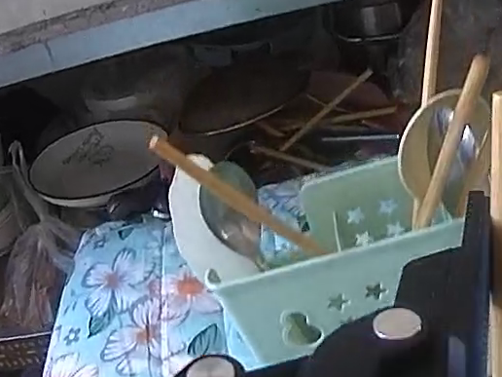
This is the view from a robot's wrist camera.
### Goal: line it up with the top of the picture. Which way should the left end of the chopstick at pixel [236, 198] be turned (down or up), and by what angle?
turn it 33 degrees down

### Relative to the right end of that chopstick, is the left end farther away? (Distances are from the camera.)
no

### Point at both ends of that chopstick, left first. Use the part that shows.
[150, 139] and [325, 254]

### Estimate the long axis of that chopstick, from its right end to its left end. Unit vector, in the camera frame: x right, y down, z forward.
(-0.71, -0.46, -0.53)

